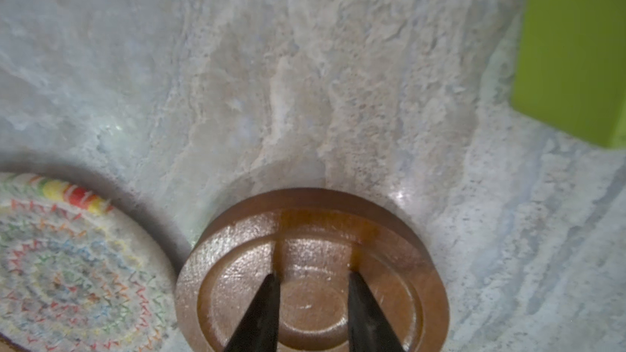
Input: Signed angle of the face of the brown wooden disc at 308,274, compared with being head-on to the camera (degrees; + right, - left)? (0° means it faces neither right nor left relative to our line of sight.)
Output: -5
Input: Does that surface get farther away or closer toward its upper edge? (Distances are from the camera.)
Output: Closer
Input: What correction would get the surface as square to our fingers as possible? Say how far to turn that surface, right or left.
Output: Turn it right by 3°
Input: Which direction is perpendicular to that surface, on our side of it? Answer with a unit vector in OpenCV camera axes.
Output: (-0.05, 0.50, -0.87)
